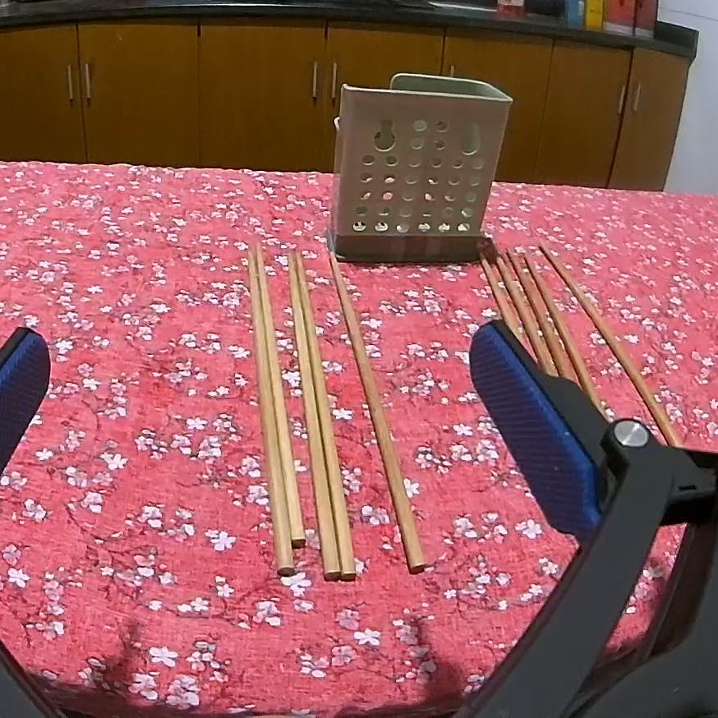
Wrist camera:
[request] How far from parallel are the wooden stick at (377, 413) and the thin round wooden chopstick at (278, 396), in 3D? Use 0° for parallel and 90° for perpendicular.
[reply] 3°
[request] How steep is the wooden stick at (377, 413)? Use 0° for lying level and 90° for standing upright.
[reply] 1°
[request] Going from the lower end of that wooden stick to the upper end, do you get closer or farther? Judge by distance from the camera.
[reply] farther
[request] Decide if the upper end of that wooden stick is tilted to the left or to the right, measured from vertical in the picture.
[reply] to the left
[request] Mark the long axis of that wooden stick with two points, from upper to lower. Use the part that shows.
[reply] (331, 252) and (418, 572)
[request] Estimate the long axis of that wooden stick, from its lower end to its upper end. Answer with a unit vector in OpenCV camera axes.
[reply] x=-0.20, y=-0.69, z=0.69
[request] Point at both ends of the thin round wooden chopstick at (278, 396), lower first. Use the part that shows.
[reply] (299, 546) and (257, 244)
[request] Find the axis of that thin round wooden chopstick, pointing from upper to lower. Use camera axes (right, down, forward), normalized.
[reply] x=0.23, y=0.66, z=-0.71
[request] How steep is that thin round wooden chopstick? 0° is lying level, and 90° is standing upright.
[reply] 2°
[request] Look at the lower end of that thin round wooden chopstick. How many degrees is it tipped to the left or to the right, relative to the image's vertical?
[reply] to the right by 8°
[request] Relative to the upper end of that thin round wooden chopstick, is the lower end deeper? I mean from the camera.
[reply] no
